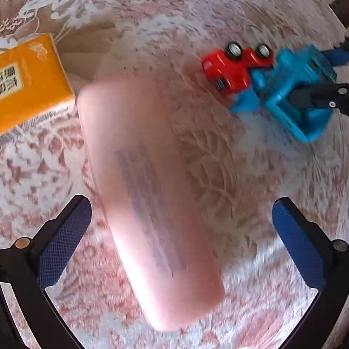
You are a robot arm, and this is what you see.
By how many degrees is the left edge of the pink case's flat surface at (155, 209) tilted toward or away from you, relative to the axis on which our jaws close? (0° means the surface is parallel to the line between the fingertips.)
toward by 20°
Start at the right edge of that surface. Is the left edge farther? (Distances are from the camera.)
nope
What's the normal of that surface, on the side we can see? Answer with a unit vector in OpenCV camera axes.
x=0.32, y=-0.14, z=-0.94
